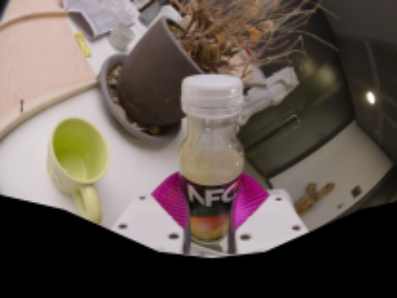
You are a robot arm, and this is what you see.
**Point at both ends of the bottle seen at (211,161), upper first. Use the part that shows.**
(215,76) and (208,244)

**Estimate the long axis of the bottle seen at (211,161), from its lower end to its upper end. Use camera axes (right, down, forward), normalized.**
x=0.01, y=-0.90, z=-0.43

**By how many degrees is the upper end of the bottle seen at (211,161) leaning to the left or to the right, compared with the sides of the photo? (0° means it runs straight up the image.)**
3° right.

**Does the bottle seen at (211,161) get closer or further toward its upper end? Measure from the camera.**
Closer.

